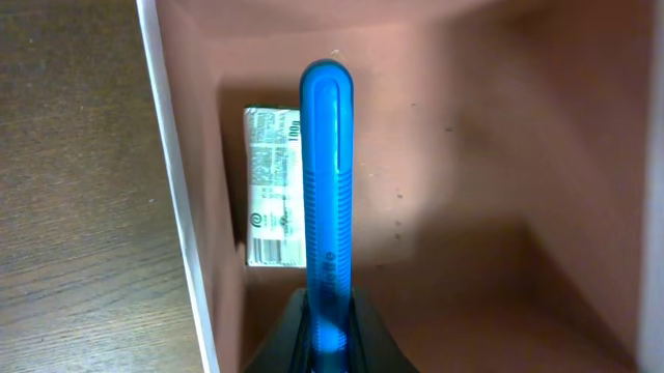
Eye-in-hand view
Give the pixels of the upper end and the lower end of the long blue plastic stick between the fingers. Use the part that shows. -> 328,60 and 328,372
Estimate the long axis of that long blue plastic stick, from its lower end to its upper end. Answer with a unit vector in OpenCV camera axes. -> [0.00, -0.95, -0.30]
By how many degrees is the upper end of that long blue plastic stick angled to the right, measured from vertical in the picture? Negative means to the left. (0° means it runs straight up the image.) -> 0
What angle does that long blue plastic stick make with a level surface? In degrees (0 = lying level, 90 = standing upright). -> 9 degrees.
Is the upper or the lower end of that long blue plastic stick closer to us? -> Upper.
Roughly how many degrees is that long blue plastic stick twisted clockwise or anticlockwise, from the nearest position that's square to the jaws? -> 0 degrees.
